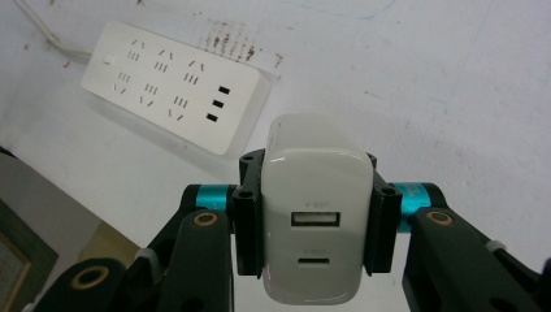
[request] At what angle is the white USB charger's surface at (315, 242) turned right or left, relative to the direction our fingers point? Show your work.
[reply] Normal (right, down, forward): [-0.01, 0.30, -0.95]
Fingers: [-0.01, -0.31, 0.95]
Result: Left by 1 degree.
